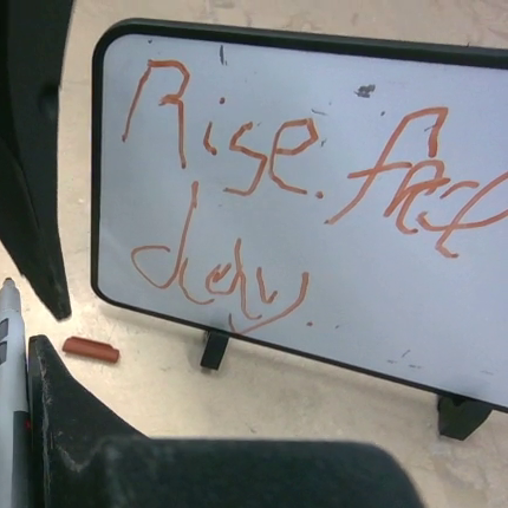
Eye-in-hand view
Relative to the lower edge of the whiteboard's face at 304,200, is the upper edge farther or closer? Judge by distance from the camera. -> closer
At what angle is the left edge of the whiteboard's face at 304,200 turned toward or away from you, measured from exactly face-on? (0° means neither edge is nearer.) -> 4° away from me
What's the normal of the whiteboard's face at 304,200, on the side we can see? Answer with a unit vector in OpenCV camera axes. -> (-0.12, 0.72, -0.69)
